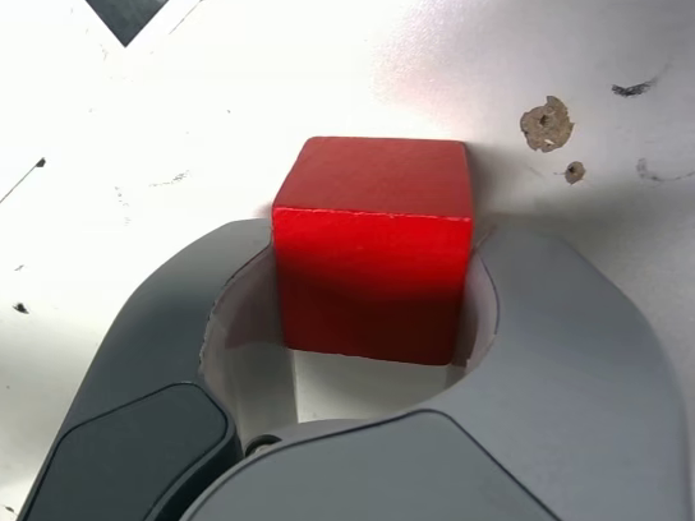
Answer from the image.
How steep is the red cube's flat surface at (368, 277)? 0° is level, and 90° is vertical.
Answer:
5 deg
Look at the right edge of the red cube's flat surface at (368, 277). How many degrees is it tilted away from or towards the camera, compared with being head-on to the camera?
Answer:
8 deg towards the camera
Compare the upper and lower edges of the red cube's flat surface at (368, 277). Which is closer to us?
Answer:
the upper edge
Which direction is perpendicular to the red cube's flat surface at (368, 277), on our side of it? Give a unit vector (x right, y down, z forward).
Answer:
(-0.15, 0.48, -0.86)
